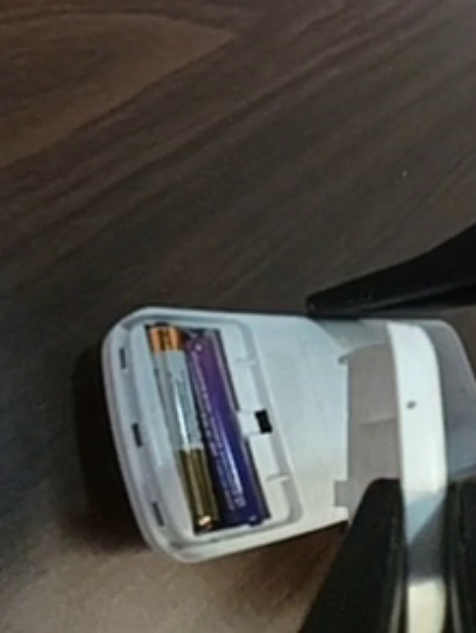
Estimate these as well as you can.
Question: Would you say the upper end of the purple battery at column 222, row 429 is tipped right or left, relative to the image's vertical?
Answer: Left

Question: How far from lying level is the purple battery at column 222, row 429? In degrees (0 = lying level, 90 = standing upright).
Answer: 3 degrees

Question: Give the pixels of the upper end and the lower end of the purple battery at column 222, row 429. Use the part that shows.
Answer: column 201, row 332 and column 247, row 526

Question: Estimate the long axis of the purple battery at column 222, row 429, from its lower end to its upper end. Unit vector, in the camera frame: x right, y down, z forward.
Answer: [-0.20, -0.94, 0.27]

